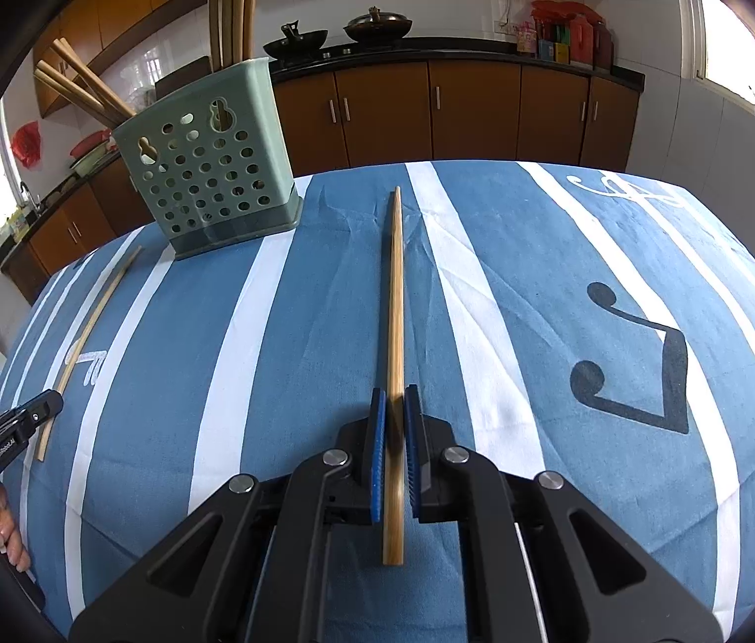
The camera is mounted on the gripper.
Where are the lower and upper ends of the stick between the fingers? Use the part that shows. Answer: [393, 565] and [397, 186]
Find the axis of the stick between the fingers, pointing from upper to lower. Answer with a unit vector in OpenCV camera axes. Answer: (-0.05, 0.74, -0.67)
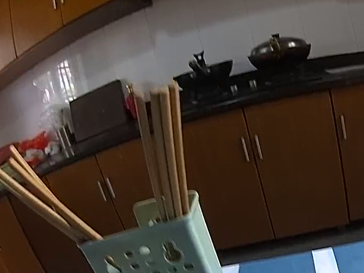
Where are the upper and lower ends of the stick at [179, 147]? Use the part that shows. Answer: [174, 81] and [186, 214]
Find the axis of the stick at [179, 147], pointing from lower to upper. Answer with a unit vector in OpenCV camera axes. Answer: (-0.08, -0.83, -0.55)
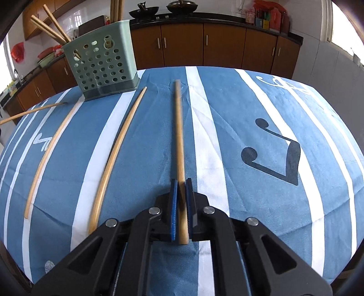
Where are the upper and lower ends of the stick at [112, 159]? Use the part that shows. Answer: [146, 86] and [91, 234]
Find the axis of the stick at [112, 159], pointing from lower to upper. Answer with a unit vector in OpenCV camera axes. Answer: (0.07, -0.79, 0.60)
